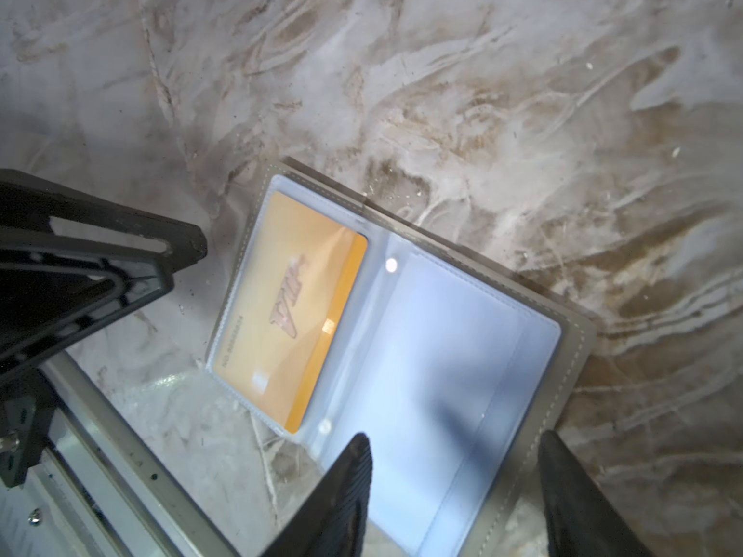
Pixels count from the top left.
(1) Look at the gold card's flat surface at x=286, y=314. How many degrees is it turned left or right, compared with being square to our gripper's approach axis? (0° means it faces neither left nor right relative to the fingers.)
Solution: left by 22 degrees
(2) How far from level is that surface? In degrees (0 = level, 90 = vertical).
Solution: 1 degree
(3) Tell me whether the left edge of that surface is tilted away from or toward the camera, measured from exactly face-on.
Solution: away
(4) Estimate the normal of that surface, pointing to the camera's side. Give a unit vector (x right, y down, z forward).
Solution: [-0.55, 0.01, -0.83]
